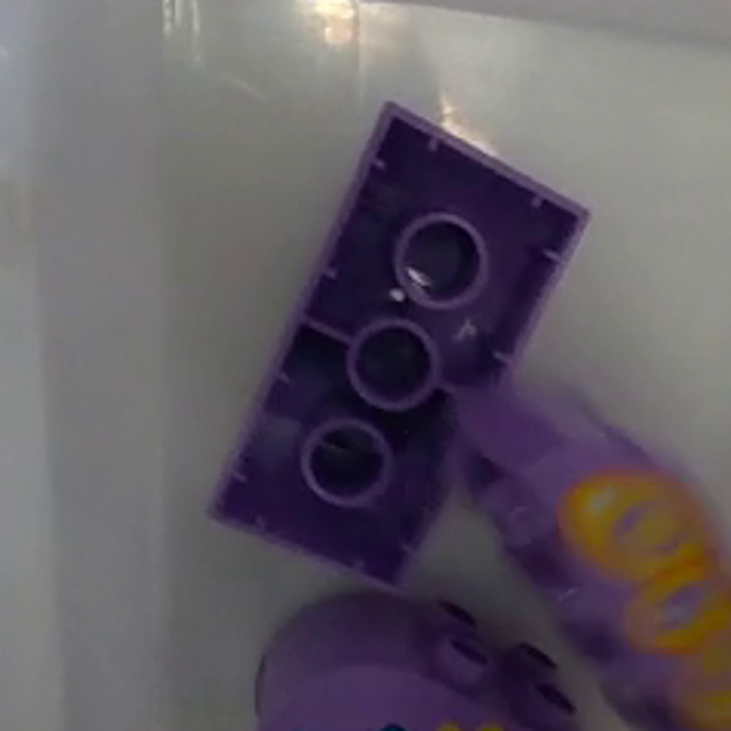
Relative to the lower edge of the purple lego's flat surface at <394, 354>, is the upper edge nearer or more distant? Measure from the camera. Nearer.
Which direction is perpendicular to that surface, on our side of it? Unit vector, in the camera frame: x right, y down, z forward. [-0.04, 0.17, -0.98]
